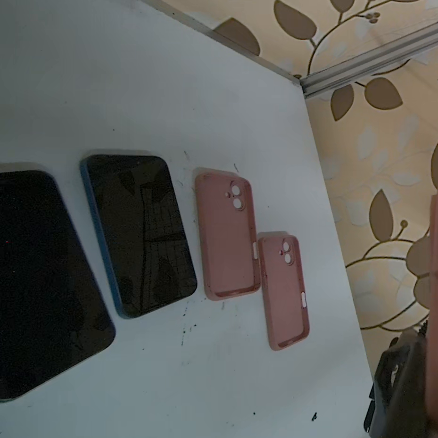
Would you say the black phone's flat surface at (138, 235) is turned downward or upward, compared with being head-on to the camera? Upward.
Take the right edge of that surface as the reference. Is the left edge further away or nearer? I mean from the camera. Nearer.
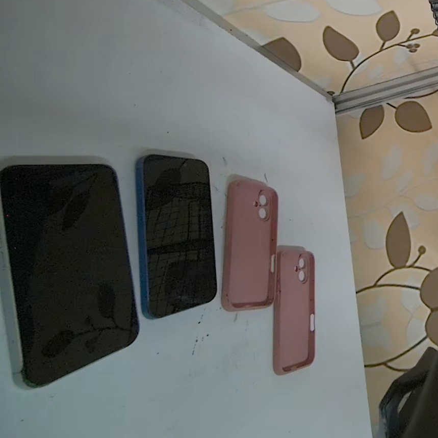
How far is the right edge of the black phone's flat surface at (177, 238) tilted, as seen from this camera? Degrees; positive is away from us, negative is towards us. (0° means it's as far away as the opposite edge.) 43
